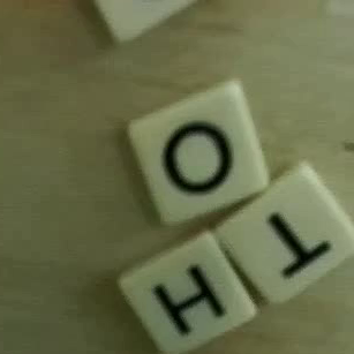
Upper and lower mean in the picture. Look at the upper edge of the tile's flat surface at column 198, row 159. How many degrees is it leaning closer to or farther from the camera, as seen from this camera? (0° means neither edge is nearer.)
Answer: 16 deg closer.
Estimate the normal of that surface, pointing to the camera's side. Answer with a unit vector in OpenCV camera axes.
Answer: (0.05, 0.29, -0.96)
